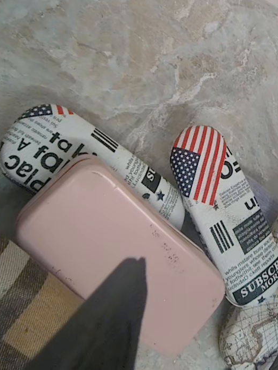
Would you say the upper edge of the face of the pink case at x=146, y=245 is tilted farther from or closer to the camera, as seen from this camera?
closer

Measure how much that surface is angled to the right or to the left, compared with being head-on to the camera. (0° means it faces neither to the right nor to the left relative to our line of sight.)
19 degrees right

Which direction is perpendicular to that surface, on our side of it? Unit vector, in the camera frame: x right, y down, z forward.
(0.27, 0.28, -0.92)

